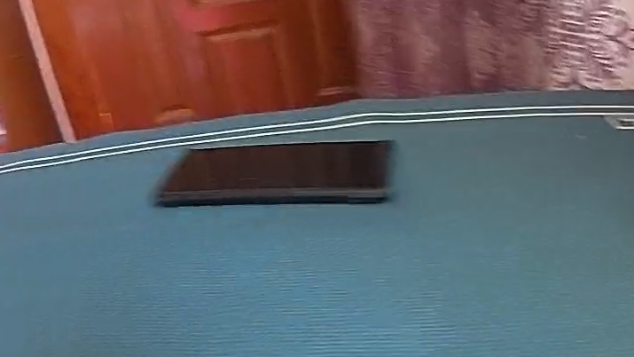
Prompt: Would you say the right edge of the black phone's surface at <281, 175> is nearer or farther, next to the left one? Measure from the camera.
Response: Nearer.

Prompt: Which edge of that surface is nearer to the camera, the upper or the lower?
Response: Lower.

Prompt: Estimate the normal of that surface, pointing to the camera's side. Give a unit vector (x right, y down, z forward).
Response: (-0.13, -0.87, -0.49)

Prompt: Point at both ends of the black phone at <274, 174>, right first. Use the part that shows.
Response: <393, 172> and <154, 180>

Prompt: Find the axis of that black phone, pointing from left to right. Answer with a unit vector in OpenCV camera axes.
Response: (0.98, -0.03, -0.20)

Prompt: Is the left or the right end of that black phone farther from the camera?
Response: Left.

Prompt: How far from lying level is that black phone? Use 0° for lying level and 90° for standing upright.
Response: 0°.

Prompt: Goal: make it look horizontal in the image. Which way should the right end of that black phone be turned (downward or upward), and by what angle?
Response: Turn it down by 2°.

